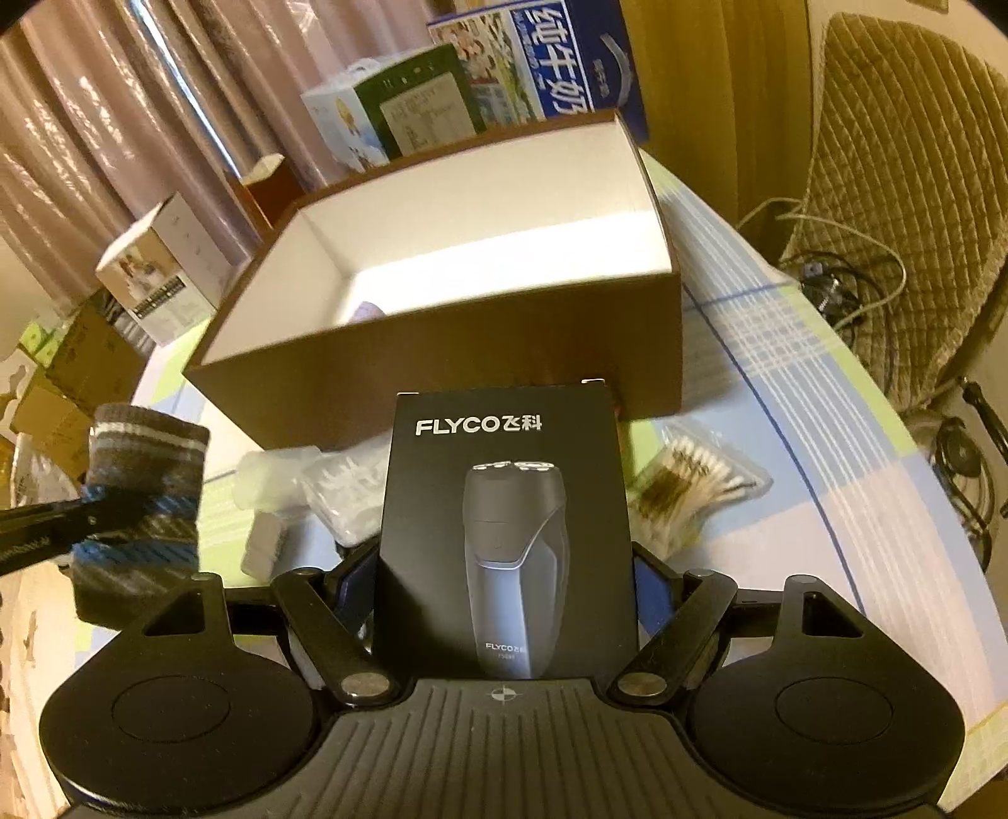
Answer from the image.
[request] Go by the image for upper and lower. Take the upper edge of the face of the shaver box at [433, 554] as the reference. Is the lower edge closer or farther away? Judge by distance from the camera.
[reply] closer
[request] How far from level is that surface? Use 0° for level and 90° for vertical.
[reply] 11 degrees
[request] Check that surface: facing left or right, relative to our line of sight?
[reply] left
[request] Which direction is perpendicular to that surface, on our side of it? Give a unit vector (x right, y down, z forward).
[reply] x=-0.10, y=-0.56, z=-0.82
